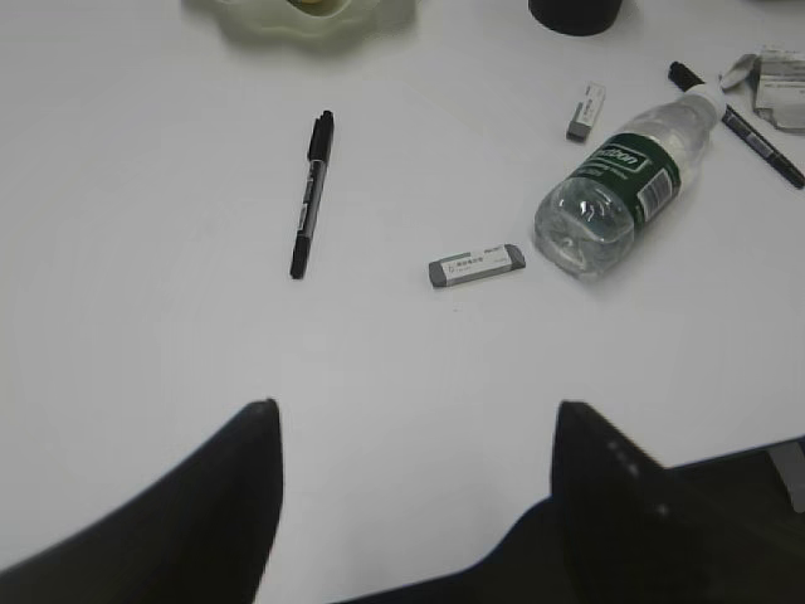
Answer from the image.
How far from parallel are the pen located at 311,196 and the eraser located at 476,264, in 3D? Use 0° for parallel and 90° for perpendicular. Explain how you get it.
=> Ends: lower 296,279; upper 328,111
Axis, upper to lower (right, down, forward): [-0.08, 0.87, -0.48]
Other ends: right 523,253; left 430,276
Other axis, left to right: [0.96, -0.24, 0.16]
Result: 69°.
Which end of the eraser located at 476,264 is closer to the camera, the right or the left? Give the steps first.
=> Ends: right 523,253; left 430,276
Axis, left to right (right, down, forward): [0.96, -0.24, 0.16]
Result: Left.
